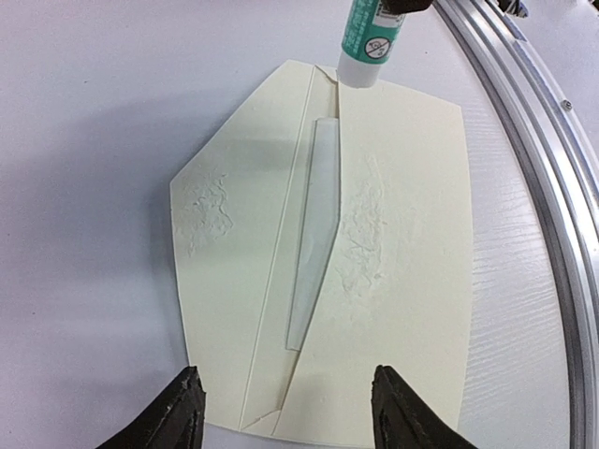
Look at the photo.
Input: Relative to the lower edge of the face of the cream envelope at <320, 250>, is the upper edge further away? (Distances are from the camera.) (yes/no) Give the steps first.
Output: Normal (right, down, forward): (0.10, -0.33, -0.94)
Result: yes
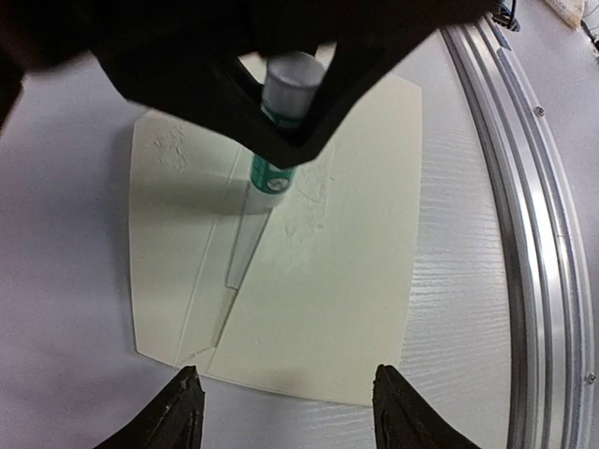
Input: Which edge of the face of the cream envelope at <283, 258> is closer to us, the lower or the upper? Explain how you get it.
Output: Normal (right, down, forward): (0.22, -0.28, -0.93)
Result: lower
